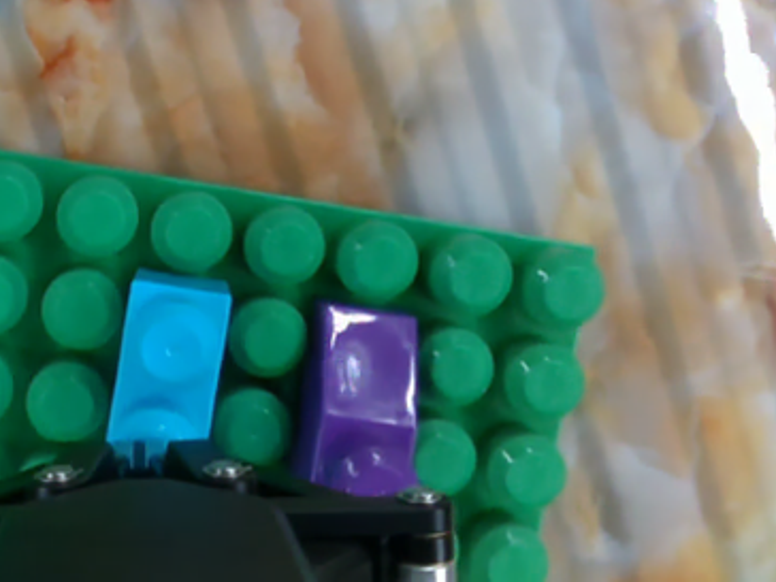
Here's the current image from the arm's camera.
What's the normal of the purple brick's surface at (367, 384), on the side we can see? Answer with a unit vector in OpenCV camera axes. (0.28, -0.31, -0.91)
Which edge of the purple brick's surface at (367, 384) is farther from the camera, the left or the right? the right edge
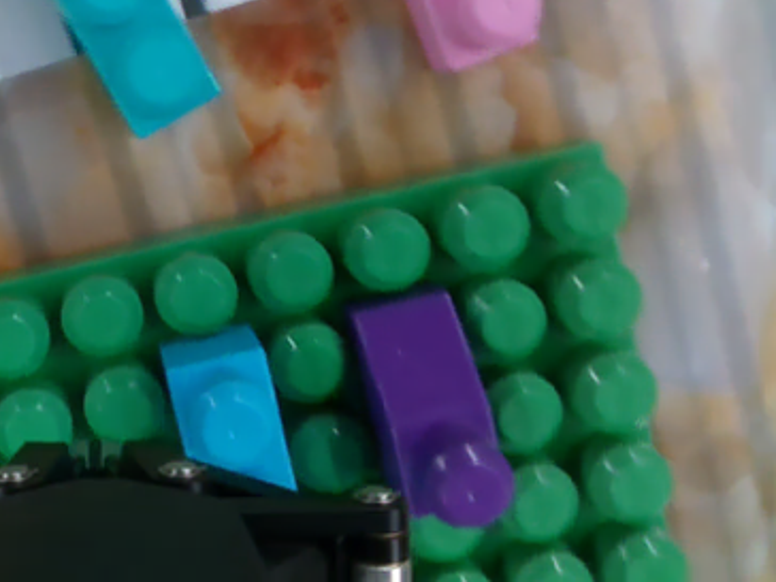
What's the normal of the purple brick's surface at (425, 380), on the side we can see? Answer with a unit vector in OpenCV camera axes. (0.11, -0.20, -0.97)
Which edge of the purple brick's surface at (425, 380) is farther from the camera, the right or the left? the right edge
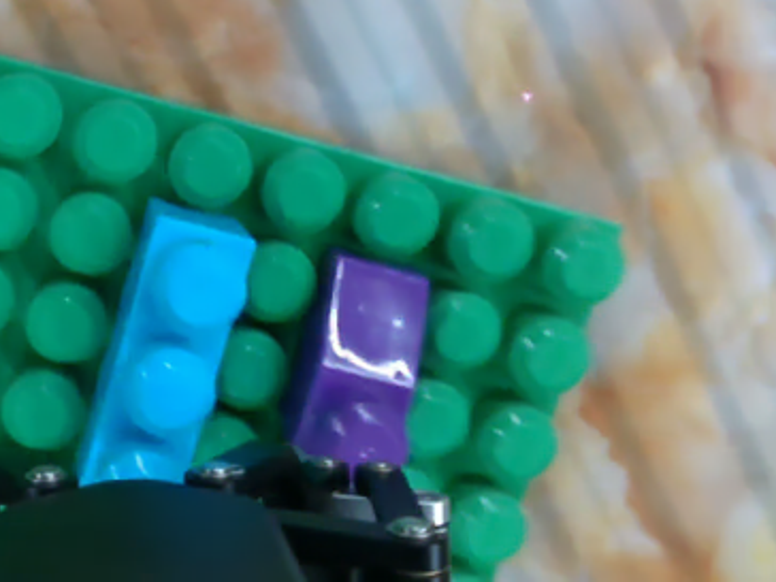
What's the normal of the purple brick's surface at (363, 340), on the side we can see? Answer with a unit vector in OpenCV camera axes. (0.40, -0.11, -0.91)
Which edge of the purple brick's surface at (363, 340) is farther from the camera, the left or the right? the right edge
